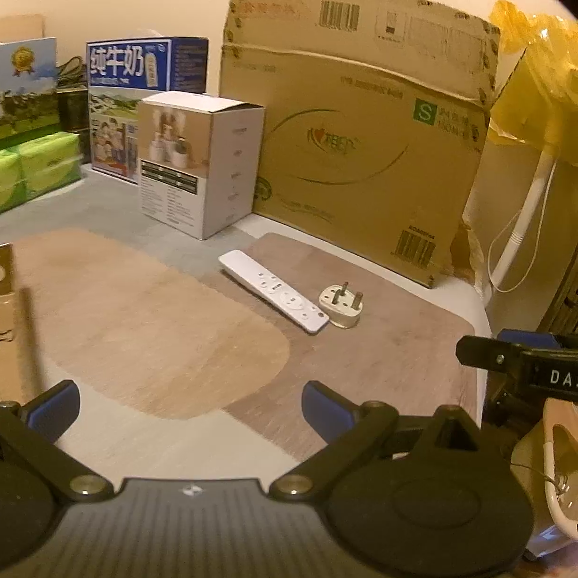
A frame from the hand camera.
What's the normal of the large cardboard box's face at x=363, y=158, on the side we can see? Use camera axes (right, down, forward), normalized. x=-0.41, y=0.47, z=-0.78
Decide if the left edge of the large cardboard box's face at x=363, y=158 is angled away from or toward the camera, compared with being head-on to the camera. Away
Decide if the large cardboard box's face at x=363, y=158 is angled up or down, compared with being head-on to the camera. Down
